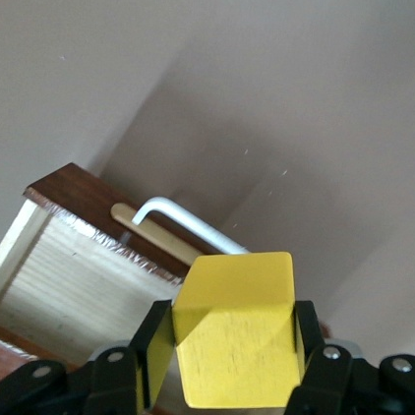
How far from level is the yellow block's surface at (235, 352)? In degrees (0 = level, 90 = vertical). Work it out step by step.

Normal (right, down, forward): x=-0.19, y=0.29, z=-0.94
Up: x=-0.13, y=0.39, z=-0.91
Result: 7 degrees.

